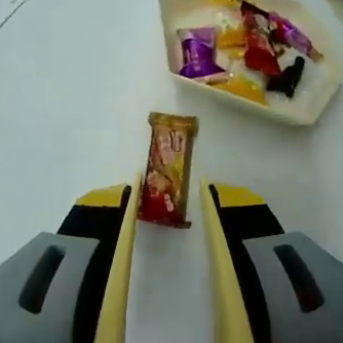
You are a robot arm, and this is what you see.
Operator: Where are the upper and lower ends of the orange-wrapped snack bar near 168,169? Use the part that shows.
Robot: 176,114 and 159,224
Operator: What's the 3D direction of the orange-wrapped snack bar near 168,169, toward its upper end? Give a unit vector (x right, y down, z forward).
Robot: (0.14, -0.96, 0.24)
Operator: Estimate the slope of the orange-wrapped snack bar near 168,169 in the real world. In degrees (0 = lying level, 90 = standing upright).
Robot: 1 degree.
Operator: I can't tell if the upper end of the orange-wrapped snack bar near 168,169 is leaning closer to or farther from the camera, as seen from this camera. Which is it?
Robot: Farther from the camera.
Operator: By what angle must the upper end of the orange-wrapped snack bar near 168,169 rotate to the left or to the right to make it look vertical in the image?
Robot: Turn it 9 degrees to the left.
